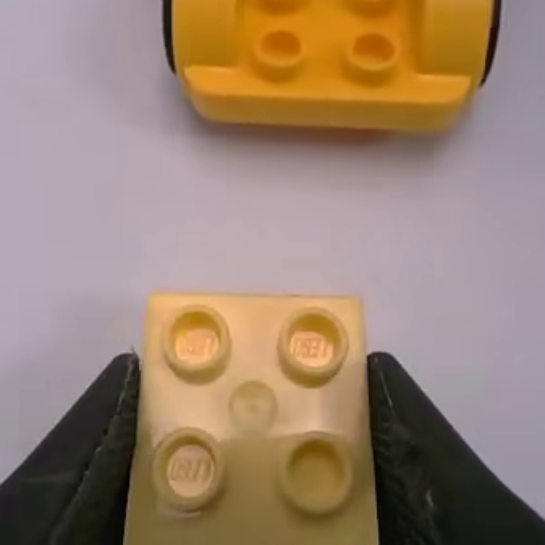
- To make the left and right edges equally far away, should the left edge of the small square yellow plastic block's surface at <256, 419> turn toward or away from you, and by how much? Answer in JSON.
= {"turn": "toward", "degrees": 2}
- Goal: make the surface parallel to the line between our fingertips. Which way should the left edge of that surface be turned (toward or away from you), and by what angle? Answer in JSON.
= {"turn": "toward", "degrees": 3}
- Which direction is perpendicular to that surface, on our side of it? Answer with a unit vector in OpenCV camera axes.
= (-0.01, -0.22, -0.98)
